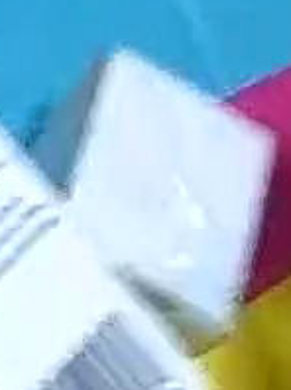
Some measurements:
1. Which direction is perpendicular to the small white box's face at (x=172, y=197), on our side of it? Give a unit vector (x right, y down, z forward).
(0.53, -0.40, -0.75)
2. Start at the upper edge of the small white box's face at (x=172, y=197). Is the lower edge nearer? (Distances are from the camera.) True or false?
true
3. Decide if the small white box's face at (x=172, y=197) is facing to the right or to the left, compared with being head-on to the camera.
right
